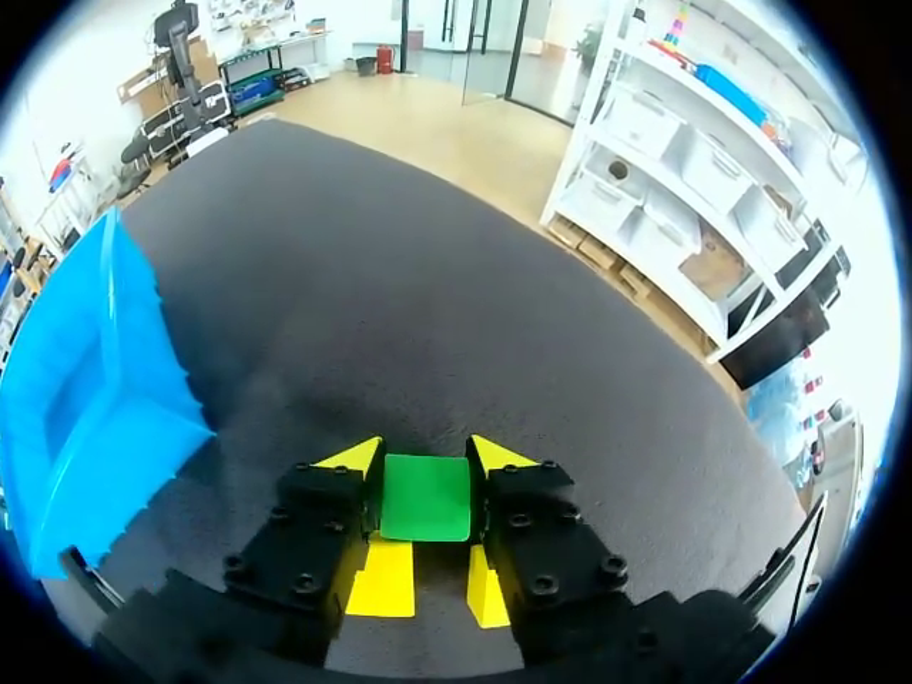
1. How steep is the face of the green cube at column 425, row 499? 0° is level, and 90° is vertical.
12 deg
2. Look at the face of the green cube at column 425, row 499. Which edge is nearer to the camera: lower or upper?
lower
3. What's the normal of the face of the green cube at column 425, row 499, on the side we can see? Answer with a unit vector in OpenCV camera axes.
x=0.08, y=-0.62, z=-0.78
